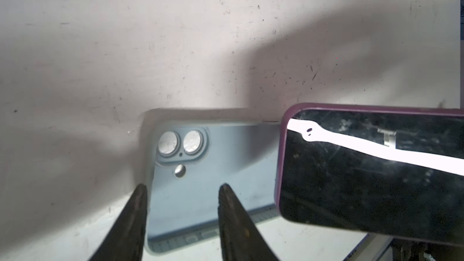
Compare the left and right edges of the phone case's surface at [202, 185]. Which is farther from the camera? right
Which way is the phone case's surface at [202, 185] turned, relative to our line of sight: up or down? down
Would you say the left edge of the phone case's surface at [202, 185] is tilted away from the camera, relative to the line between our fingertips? no
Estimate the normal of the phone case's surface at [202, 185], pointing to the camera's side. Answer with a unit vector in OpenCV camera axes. [0.63, 0.23, -0.74]
